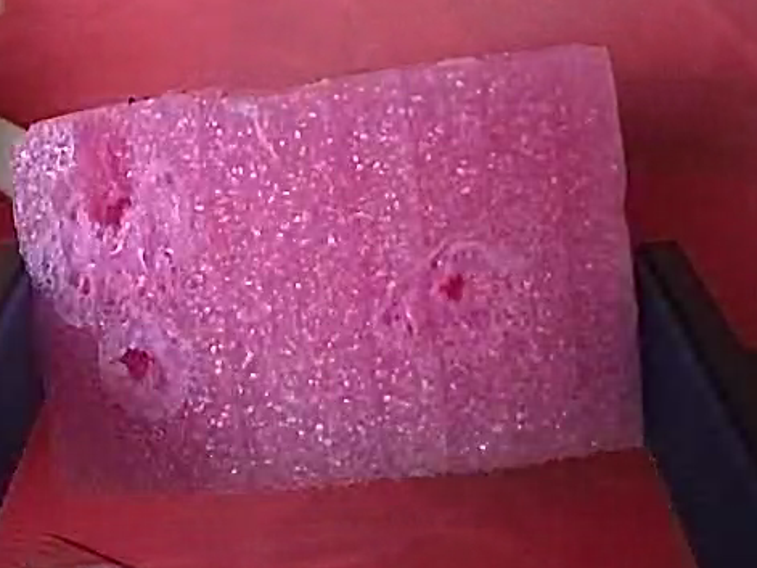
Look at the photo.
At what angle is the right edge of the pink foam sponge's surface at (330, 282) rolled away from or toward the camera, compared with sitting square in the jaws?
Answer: 6 degrees toward
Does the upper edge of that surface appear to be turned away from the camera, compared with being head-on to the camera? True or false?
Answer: false
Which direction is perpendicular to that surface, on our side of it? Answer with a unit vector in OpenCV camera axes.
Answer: x=-0.07, y=0.23, z=-0.97
